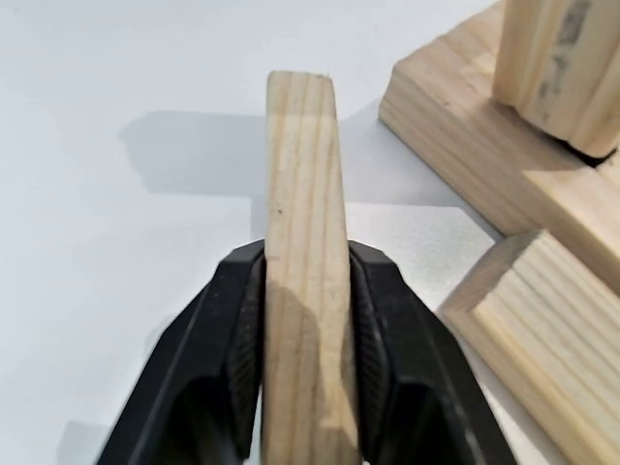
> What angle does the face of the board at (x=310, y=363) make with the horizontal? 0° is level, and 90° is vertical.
3°.
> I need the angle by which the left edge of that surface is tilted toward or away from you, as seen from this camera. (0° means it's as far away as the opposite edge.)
0°.
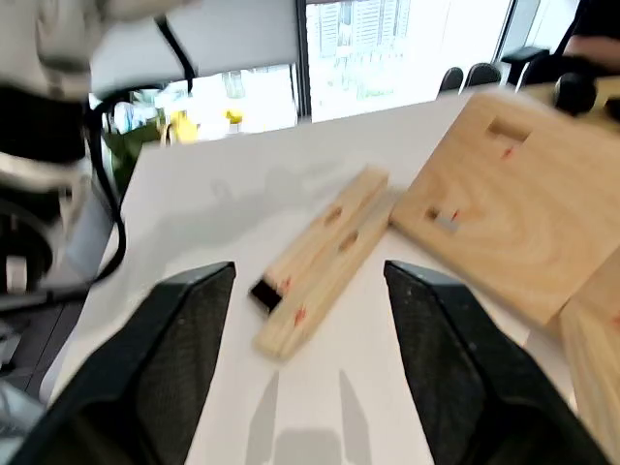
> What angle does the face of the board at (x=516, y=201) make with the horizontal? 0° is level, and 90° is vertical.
53°.
